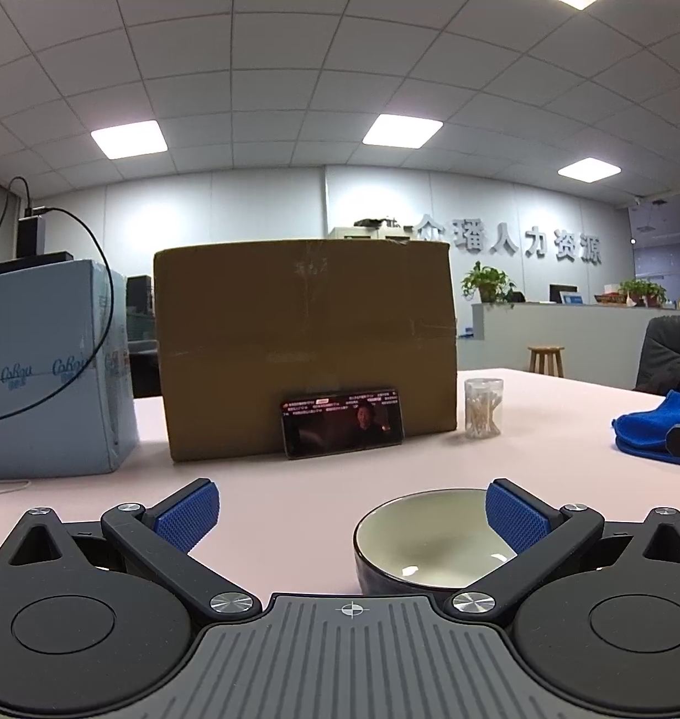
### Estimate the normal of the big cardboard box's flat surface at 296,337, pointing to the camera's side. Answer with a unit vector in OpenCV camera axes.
x=0.22, y=0.04, z=-0.98

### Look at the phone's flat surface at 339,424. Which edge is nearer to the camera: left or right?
The left edge

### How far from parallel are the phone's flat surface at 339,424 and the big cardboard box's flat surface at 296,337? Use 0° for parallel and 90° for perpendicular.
13 deg

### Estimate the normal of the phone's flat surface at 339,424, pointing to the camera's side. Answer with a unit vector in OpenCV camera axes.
x=0.24, y=-0.17, z=-0.95

